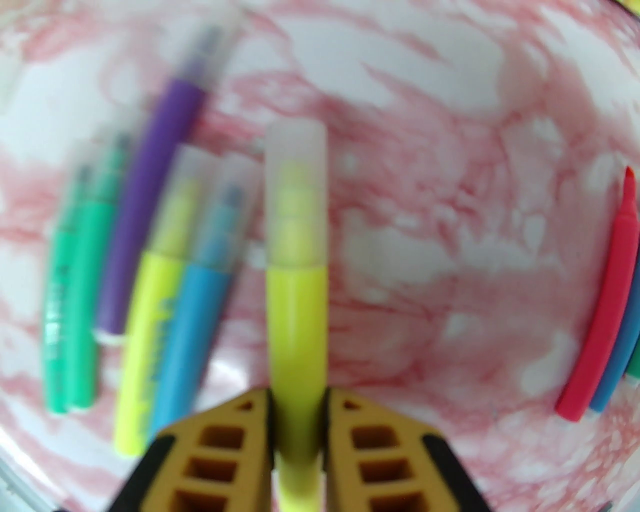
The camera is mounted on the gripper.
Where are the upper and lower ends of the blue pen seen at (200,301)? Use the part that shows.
(248,158) and (164,442)
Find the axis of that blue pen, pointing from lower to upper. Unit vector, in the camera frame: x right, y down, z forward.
[0.33, -0.94, -0.03]
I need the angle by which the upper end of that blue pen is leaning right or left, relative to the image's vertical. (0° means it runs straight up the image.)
right by 16°
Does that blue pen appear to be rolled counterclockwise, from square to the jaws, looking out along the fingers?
no
